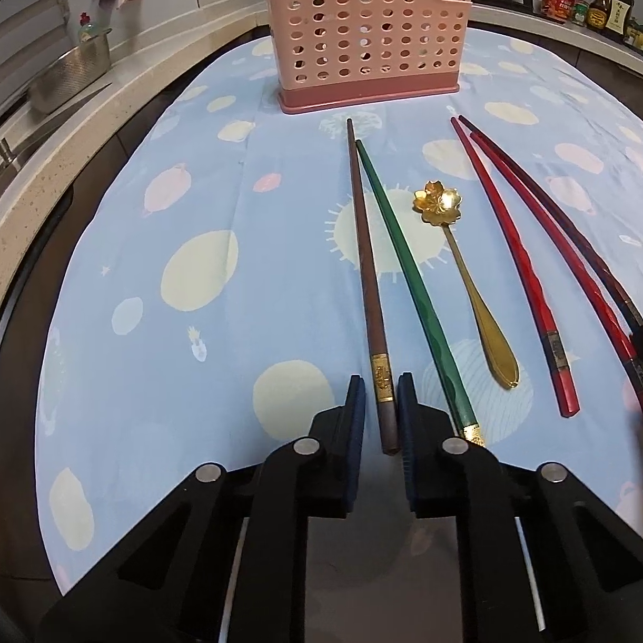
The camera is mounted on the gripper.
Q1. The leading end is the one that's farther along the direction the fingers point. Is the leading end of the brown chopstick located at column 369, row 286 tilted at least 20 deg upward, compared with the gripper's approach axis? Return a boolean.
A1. True

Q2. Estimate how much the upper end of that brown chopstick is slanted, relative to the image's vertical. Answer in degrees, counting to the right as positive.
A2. -7

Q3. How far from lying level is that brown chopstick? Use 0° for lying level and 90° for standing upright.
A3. 0 deg.

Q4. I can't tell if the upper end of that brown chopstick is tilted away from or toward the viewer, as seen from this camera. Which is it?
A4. Away from the viewer.

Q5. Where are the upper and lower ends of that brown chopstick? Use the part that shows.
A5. column 348, row 118 and column 392, row 454

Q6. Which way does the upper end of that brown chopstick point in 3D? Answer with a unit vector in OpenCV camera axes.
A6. x=-0.04, y=-0.88, z=0.47

